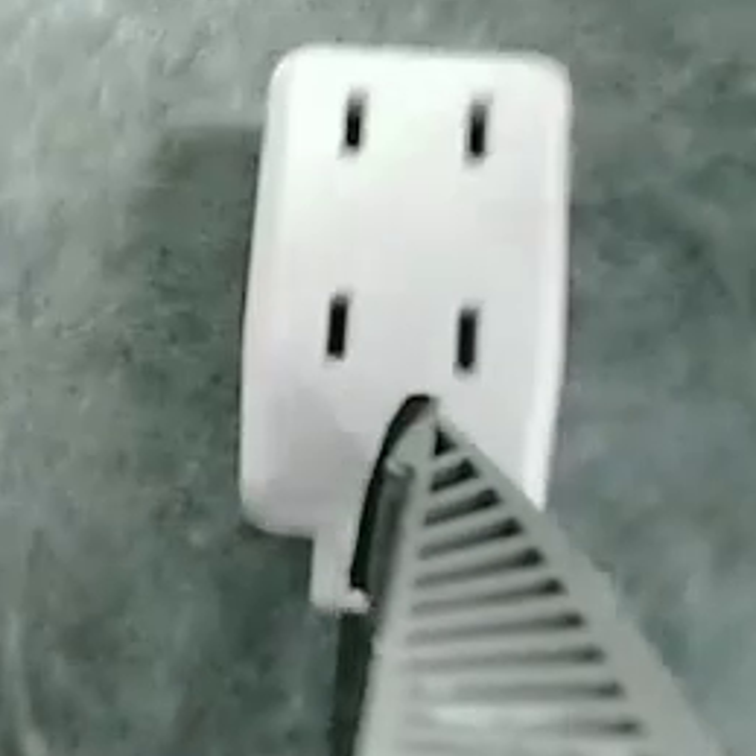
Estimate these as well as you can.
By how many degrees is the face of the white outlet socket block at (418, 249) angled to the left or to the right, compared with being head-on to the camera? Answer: Right by 8 degrees.
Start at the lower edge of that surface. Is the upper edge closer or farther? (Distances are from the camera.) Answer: Farther.
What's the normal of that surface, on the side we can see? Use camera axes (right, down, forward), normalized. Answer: [0.11, -0.23, -0.97]
